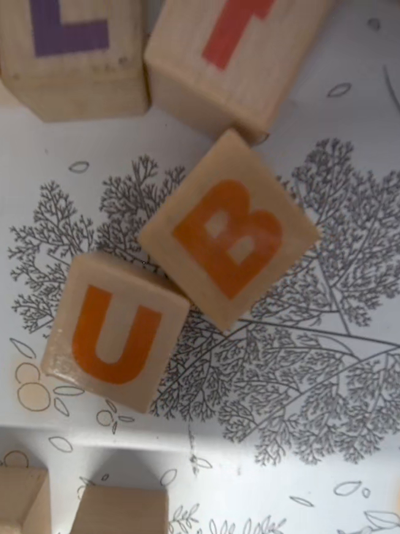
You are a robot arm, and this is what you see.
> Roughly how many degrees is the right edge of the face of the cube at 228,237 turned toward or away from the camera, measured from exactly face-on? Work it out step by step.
Normal (right, down, forward): x=0.09, y=0.07, z=-0.99
Result: 9 degrees away
